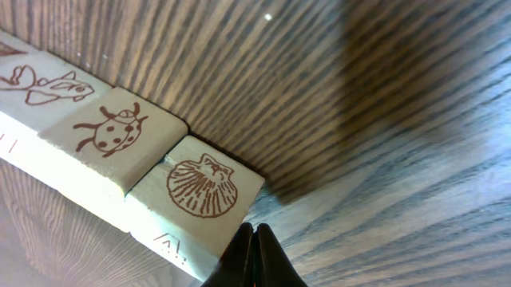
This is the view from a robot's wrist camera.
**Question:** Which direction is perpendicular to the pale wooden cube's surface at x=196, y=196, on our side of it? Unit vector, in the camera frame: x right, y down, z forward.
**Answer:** (0.26, -0.59, -0.76)

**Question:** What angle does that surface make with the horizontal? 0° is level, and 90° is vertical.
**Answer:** 83°

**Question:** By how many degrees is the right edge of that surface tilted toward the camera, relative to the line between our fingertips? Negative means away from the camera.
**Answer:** -15

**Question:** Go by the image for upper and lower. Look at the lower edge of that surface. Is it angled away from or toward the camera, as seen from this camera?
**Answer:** Toward

